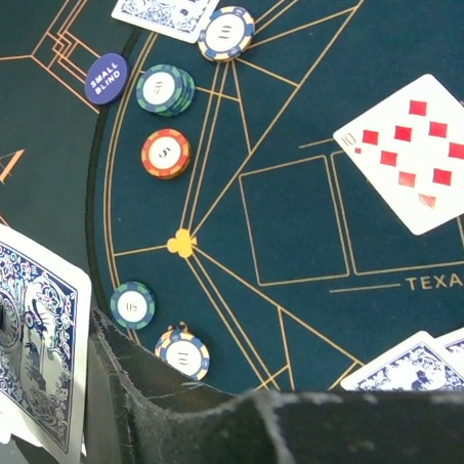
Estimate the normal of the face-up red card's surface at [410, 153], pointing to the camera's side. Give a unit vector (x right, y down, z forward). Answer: x=-0.17, y=-0.05, z=-0.98
